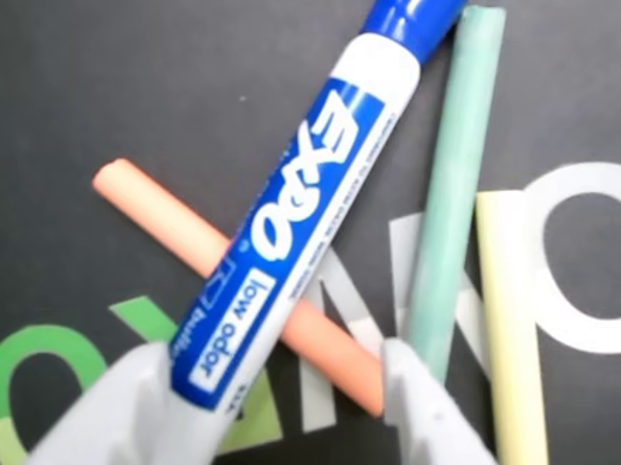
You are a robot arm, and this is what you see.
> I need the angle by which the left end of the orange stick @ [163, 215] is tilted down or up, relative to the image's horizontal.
up by 39°
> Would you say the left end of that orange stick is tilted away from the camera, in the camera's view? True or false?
true
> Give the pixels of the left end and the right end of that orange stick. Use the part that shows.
[102, 166] and [220, 261]
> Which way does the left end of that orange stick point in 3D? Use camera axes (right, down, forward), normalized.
x=-0.79, y=-0.61, z=0.07
